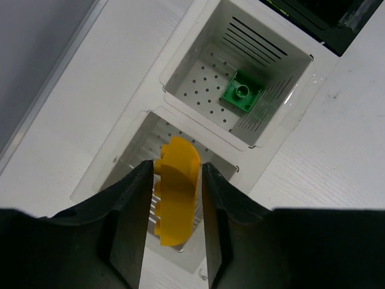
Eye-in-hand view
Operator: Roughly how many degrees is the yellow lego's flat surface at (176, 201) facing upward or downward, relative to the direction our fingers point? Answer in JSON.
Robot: {"direction": "up", "degrees": 44}
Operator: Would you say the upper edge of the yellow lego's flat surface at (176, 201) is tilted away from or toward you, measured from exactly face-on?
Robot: toward
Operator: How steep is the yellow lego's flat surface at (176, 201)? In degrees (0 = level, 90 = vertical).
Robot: 2 degrees
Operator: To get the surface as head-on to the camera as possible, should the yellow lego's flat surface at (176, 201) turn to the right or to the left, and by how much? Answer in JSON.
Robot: {"turn": "right", "degrees": 5}
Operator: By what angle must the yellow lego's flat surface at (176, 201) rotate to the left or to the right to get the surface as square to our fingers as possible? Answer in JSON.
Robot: {"turn": "right", "degrees": 3}
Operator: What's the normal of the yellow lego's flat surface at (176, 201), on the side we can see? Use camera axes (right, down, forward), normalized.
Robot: [-0.02, 0.13, -0.99]
